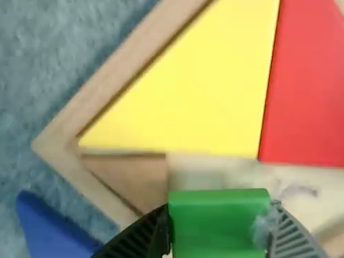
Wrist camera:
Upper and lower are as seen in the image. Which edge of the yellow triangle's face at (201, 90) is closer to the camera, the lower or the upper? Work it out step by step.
Normal (right, down, forward): (-0.11, 0.26, -0.96)
Result: the upper edge
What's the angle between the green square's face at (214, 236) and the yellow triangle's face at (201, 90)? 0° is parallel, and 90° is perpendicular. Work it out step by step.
Normal (right, down, forward): (-0.07, 0.35, -0.94)
Other normal: (-0.11, 0.26, -0.96)
Result: 5 degrees
